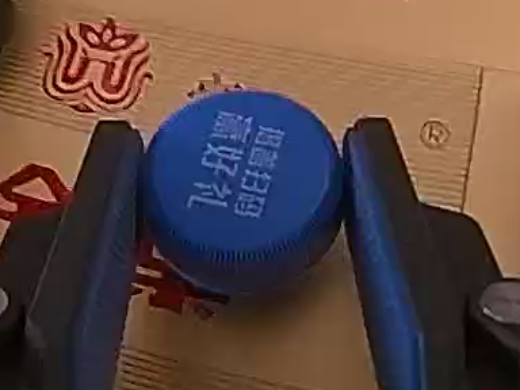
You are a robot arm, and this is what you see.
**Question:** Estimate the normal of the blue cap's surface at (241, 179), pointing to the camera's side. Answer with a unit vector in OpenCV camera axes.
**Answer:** x=-0.05, y=-0.38, z=-0.92

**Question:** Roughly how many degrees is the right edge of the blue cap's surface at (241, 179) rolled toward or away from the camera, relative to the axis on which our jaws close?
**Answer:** toward the camera by 4 degrees

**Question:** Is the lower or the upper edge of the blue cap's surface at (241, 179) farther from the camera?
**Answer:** the upper edge

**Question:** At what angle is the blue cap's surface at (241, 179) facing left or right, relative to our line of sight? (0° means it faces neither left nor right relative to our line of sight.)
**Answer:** left by 4 degrees

